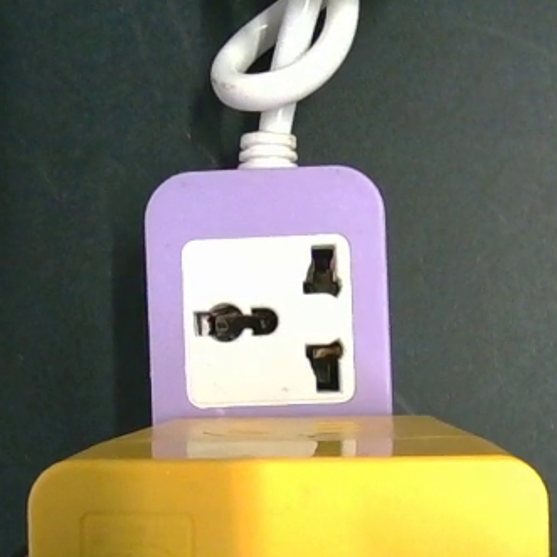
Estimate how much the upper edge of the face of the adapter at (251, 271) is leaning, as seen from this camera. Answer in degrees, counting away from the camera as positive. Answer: 7
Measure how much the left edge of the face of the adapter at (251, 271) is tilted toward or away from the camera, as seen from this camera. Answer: Away from the camera by 6 degrees.
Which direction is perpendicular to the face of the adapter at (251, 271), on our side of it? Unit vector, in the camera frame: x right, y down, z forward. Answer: [-0.06, -0.11, -0.99]
